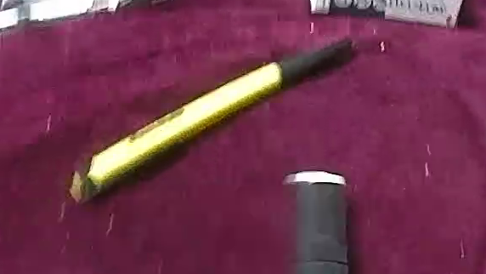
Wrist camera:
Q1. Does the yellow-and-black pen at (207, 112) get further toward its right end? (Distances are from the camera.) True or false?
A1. True

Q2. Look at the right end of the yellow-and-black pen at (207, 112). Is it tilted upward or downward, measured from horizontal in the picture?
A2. Up

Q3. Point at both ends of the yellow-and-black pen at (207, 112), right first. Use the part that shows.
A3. (351, 43) and (69, 193)

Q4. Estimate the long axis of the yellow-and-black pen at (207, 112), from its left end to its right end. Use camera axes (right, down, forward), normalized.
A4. (0.77, -0.44, 0.47)

